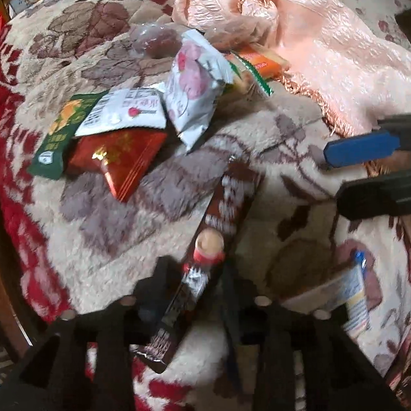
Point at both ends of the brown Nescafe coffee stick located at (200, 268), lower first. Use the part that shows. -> (151, 370) and (244, 163)
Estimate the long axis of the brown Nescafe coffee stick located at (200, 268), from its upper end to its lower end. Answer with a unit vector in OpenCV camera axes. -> (-0.39, 0.89, -0.25)
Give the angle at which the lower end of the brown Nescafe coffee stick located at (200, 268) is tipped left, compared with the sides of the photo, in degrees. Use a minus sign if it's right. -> 24
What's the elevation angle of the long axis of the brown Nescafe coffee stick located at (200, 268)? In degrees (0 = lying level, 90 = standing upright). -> 2 degrees
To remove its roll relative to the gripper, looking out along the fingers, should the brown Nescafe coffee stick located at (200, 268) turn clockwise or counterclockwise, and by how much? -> Turn it 26 degrees counterclockwise
